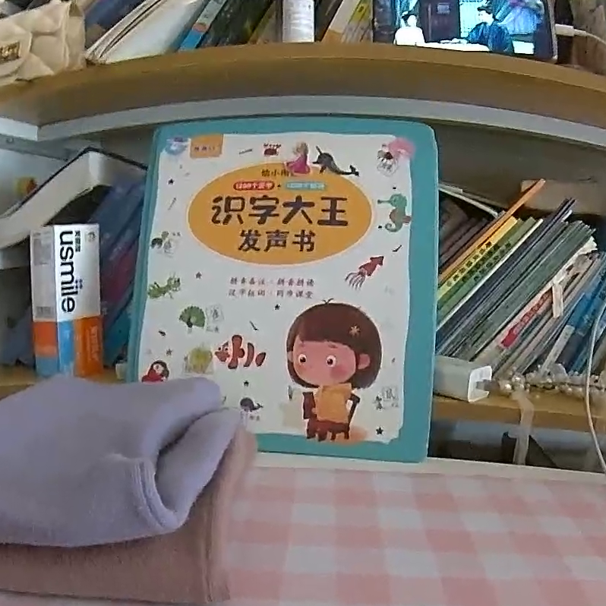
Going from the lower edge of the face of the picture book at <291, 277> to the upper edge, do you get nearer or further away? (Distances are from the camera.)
Further away.
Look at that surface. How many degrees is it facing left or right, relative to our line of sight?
8 degrees left.
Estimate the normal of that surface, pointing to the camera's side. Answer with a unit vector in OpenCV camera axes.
x=-0.11, y=-0.23, z=-0.97
